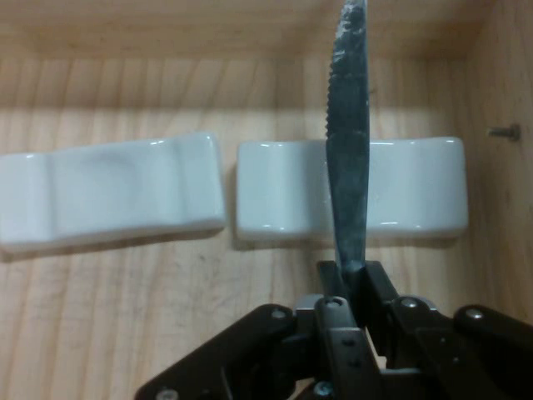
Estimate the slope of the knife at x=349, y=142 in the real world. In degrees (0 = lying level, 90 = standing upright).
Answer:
17 degrees
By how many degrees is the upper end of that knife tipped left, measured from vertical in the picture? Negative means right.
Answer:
0
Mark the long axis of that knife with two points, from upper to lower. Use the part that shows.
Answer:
x=349, y=0 and x=351, y=275
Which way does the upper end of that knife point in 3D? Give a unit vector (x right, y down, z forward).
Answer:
(0.00, -1.00, 0.02)
